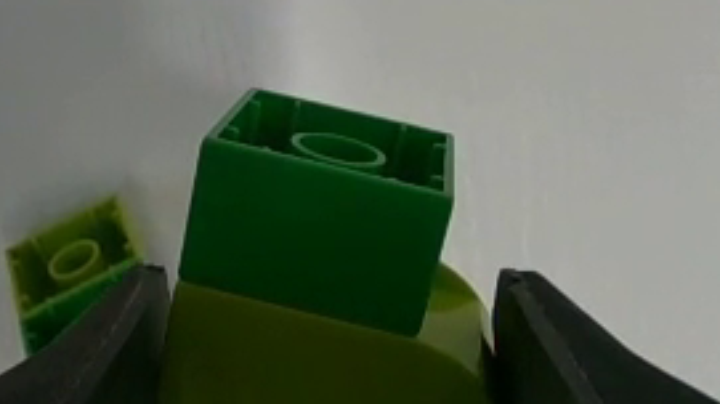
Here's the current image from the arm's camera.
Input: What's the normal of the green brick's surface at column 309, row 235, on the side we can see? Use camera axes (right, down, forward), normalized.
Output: x=-0.08, y=0.31, z=-0.95
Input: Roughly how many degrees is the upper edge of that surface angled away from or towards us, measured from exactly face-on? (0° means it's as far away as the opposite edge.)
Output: 20 degrees towards
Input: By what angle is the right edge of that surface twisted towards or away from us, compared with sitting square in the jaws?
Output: 5 degrees towards
